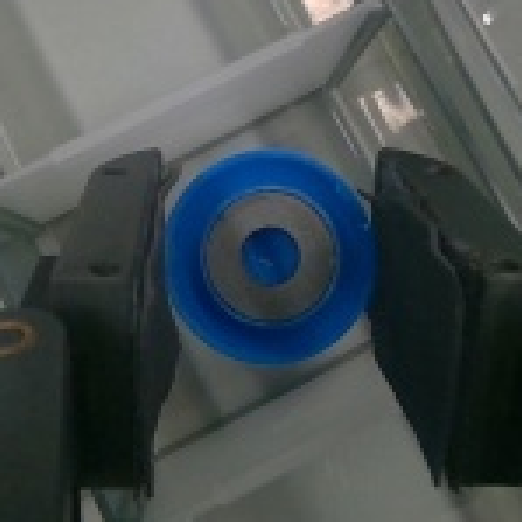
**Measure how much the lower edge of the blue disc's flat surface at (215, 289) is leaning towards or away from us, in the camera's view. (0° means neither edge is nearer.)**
Away from us by 15 degrees

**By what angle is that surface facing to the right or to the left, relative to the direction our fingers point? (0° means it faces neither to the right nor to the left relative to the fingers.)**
To the left by 4 degrees

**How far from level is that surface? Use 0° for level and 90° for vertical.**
15 degrees

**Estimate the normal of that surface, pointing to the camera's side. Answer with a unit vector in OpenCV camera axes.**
[0.02, 0.23, -0.97]

